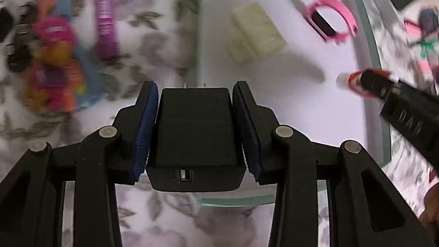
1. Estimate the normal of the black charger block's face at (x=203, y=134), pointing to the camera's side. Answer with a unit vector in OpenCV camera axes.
x=0.06, y=-0.63, z=-0.77
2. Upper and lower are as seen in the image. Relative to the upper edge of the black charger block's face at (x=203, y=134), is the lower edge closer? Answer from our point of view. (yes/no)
Yes.
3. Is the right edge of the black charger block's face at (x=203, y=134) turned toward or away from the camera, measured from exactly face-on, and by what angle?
Away by 2°.
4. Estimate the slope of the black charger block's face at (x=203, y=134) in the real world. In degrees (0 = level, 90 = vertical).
36°.
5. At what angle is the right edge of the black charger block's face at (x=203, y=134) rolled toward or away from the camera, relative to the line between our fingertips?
Toward by 1°.
